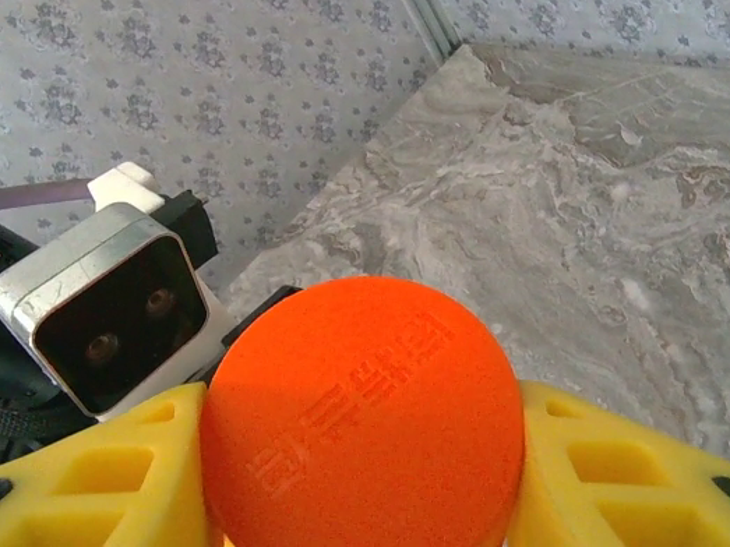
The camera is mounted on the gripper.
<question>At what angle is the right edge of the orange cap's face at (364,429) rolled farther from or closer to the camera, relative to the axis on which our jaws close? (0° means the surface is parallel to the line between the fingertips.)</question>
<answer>closer to the camera by 2°</answer>
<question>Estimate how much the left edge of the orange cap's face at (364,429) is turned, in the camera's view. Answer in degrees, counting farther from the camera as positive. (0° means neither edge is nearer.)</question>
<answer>2</answer>
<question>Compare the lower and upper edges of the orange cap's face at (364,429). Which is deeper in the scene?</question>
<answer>the upper edge</answer>
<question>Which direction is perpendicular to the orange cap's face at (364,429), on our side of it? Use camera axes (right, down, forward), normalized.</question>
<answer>x=-0.04, y=-0.63, z=-0.78</answer>
